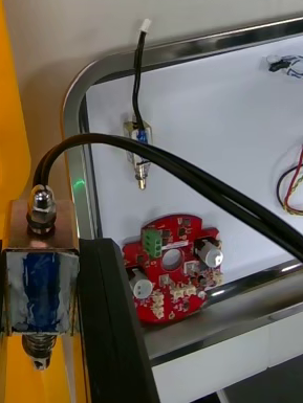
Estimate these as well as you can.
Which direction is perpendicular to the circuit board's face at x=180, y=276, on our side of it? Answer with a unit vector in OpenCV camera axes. (0.47, 0.38, -0.79)
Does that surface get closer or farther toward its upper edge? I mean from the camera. closer
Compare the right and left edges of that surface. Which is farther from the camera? right
